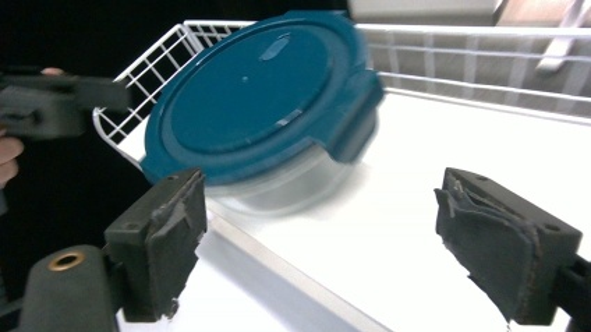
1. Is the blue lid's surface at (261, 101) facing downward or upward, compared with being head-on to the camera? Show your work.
Normal (right, down, forward): (-0.35, -0.56, -0.75)
Result: upward
